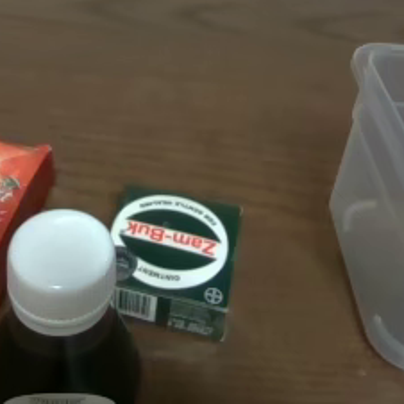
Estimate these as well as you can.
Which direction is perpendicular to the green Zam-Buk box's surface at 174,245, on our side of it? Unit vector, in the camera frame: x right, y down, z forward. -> (0.15, -0.67, -0.73)
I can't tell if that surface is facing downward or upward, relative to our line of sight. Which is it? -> Up
